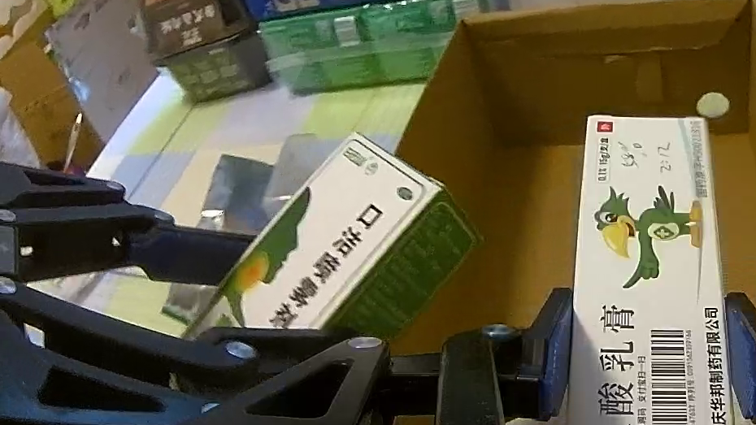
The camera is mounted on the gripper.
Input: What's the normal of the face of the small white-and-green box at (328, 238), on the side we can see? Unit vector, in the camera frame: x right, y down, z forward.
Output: (-0.52, -0.54, -0.66)
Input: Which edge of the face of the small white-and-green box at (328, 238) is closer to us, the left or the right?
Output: The right edge.
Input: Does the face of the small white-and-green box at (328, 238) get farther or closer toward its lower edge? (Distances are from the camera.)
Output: Closer.
